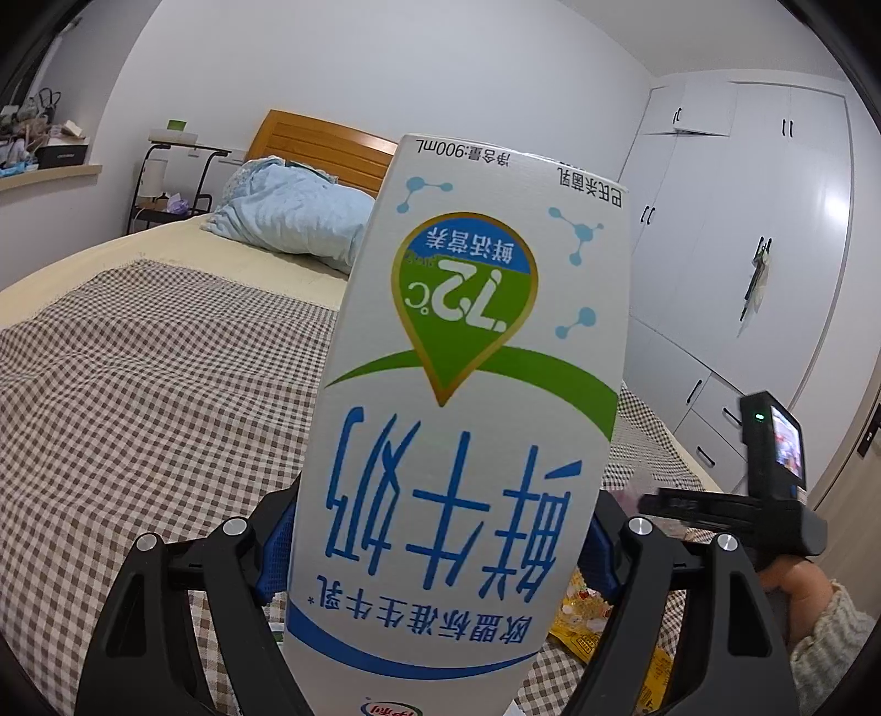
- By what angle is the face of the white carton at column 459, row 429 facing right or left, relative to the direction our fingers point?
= Left by 2 degrees.
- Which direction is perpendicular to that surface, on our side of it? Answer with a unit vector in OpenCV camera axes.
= x=-0.01, y=-0.17, z=-0.99
